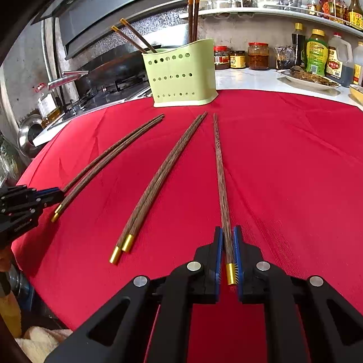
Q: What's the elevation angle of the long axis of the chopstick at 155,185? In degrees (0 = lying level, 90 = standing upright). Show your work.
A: Ends: upper 205,111; lower 115,265
Axis, lower to upper (right, down, forward): [0.37, -0.72, 0.59]
Up: [-0.24, -0.69, -0.69]
Result: 0 degrees
